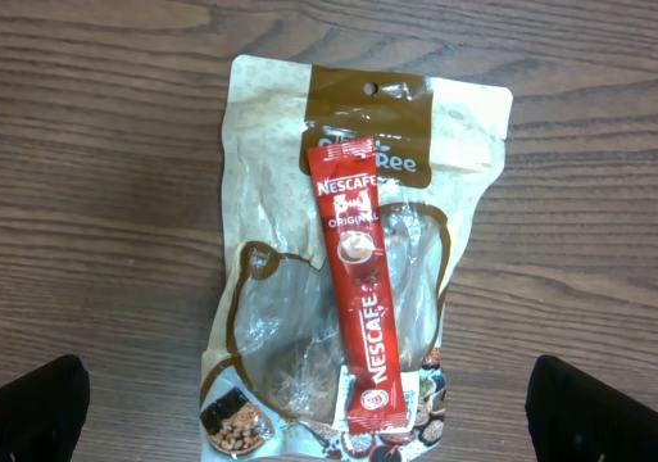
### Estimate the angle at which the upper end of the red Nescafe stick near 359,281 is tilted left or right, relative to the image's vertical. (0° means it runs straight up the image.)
Left by 9 degrees.

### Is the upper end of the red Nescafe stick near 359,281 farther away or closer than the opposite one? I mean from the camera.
Closer.

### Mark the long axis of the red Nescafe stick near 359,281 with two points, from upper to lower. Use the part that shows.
337,143 and 383,431

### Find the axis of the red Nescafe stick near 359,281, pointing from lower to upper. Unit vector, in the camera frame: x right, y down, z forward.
[-0.16, -0.98, -0.14]

